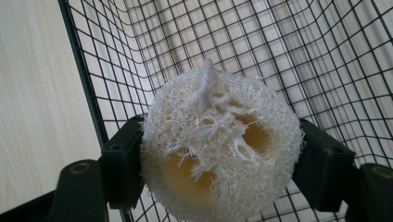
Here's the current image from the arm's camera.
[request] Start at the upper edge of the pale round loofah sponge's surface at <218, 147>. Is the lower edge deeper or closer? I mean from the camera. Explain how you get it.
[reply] Normal (right, down, forward): x=-0.04, y=0.17, z=-0.98
Result: Deeper
